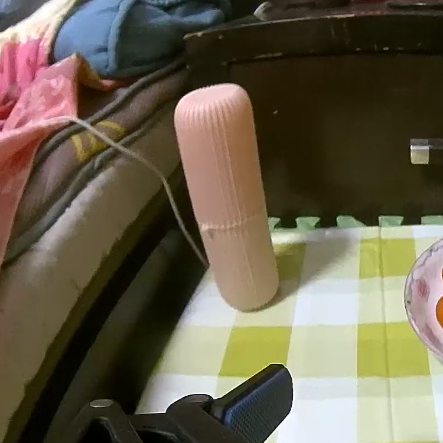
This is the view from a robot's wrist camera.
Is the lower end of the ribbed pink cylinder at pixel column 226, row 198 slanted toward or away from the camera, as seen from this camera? away
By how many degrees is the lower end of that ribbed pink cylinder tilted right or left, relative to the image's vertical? 12° right
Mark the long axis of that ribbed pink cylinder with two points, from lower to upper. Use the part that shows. column 254, row 309 and column 207, row 86
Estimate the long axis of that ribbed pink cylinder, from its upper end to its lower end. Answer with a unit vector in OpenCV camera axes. (0.22, 0.84, 0.49)
